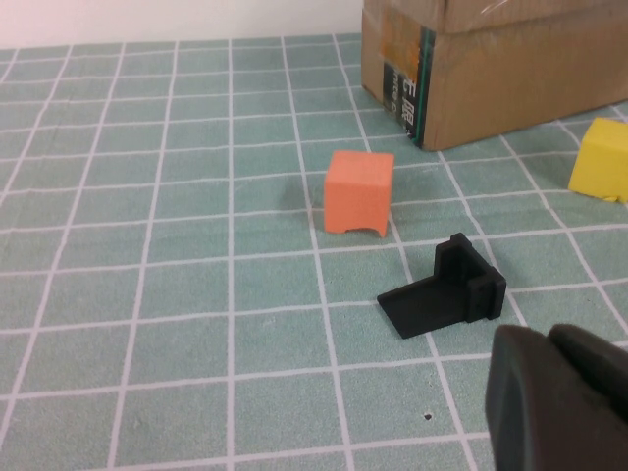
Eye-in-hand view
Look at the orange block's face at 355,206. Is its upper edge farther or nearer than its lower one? nearer
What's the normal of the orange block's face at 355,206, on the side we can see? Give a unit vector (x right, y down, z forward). x=-0.14, y=0.62, z=-0.77
